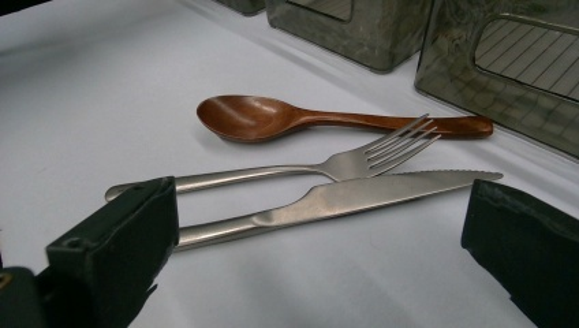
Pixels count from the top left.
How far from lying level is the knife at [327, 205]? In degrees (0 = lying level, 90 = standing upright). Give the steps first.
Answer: Ends: right [498, 164]; left [172, 242]
Axis, left to right (right, down, forward): x=0.97, y=-0.23, z=0.02
Up: x=-0.12, y=-0.65, z=-0.75
Result: 1 deg.
